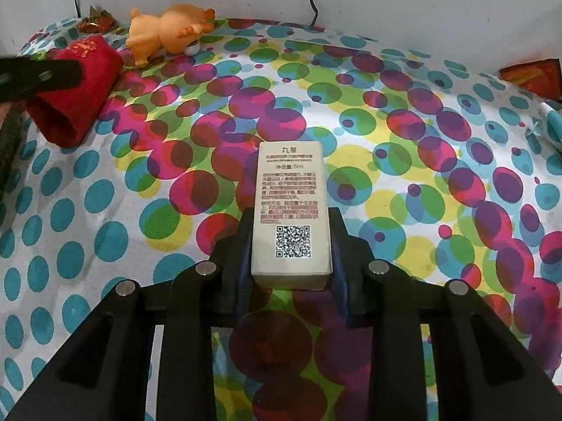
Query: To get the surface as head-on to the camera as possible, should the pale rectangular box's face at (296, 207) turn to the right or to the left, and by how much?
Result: Turn it to the right by 1 degree.
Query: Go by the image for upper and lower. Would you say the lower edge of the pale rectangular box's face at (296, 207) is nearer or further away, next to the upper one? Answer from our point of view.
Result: Nearer.
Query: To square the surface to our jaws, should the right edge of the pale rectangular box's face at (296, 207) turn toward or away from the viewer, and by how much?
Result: Turn it away from the viewer by 3 degrees.
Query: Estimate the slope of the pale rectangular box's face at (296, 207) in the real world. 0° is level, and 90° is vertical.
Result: 2 degrees.
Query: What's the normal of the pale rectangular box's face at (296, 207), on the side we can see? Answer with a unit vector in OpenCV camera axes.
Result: x=-0.07, y=-0.43, z=-0.90
